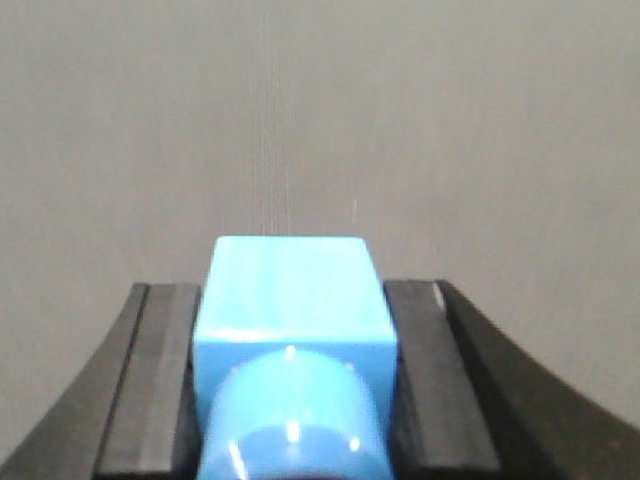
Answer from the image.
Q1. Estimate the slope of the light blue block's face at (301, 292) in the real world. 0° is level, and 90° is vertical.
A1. 22°

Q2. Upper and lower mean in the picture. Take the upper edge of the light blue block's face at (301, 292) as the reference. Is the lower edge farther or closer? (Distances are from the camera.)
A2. Closer

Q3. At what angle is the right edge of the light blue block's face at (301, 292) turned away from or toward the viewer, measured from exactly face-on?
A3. 4° away

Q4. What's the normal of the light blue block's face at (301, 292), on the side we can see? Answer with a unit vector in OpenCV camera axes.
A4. (0.05, -0.85, -0.52)

